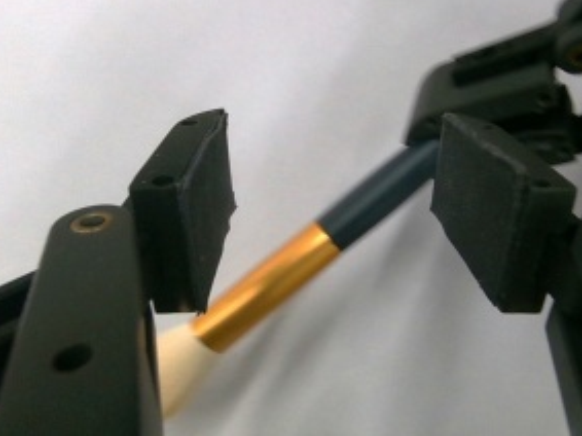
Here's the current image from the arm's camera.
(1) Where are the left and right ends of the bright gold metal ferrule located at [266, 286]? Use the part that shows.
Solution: [199, 339] and [328, 237]
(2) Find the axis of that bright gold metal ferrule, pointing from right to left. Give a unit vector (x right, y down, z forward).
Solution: (-0.77, 0.62, 0.12)
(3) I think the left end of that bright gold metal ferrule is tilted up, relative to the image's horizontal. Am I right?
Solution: No
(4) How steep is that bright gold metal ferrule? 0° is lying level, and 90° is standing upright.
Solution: 12°
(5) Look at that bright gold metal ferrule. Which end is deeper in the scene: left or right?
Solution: The left end
